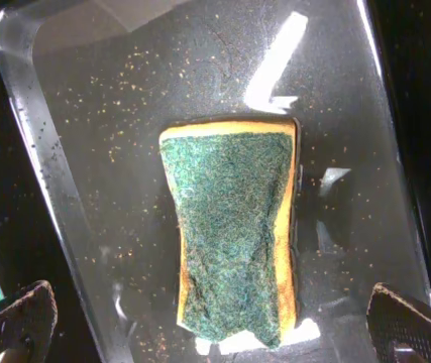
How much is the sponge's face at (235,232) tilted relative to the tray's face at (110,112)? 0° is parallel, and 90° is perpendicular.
5 deg.
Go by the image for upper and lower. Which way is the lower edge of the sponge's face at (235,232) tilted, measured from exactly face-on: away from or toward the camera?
Away from the camera.
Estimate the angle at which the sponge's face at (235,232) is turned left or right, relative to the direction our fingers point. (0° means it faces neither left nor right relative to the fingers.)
Left by 5 deg.
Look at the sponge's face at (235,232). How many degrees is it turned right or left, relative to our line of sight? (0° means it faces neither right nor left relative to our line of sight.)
Left by 1 deg.
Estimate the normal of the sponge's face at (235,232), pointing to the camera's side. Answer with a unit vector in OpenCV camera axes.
[-0.07, 0.21, -0.98]
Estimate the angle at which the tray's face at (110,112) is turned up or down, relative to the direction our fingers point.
Up by 14 deg.
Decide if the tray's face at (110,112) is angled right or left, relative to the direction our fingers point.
Left.
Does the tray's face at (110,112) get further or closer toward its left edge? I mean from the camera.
Further.
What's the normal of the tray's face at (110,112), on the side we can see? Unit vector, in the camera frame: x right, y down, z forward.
[-0.15, 0.17, -0.97]
